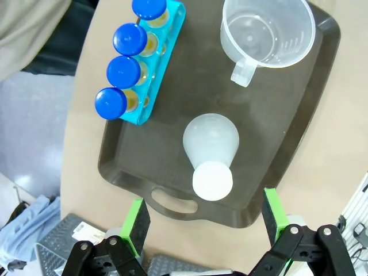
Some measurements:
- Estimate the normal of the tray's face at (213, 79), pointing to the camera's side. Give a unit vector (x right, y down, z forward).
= [-0.11, 0.30, -0.95]
